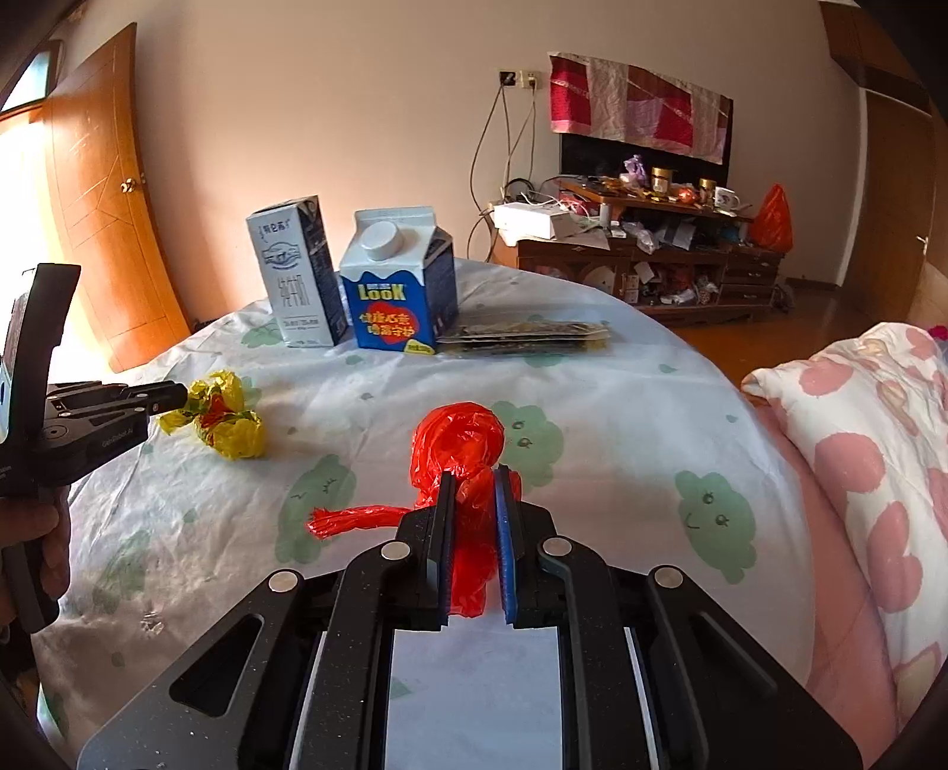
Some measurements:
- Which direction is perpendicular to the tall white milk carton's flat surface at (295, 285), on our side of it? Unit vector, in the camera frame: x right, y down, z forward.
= [-0.08, 0.62, -0.78]
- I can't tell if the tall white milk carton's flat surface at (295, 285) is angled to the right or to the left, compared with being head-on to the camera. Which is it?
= left
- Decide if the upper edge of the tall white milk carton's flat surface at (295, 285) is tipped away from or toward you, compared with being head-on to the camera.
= toward
